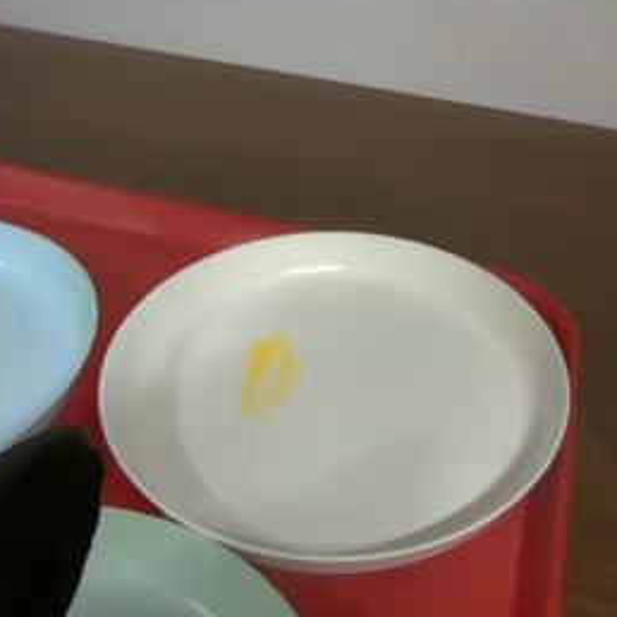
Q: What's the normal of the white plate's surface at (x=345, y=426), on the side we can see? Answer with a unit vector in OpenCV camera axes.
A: x=0.02, y=-0.76, z=-0.65
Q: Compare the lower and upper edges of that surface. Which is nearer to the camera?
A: Lower.
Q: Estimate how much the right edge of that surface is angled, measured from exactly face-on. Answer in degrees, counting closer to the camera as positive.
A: -3
